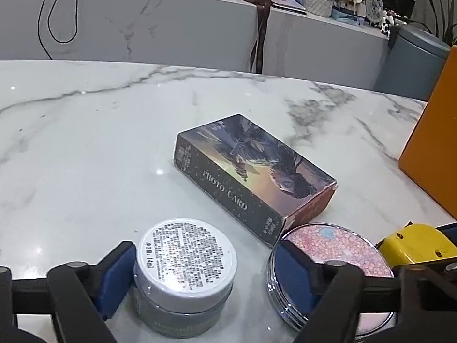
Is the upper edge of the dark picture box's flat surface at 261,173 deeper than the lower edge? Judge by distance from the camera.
yes
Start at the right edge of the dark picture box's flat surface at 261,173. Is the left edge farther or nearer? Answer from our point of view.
nearer
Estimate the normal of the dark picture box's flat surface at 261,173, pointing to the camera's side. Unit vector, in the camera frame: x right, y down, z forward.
[0.21, -0.77, -0.60]
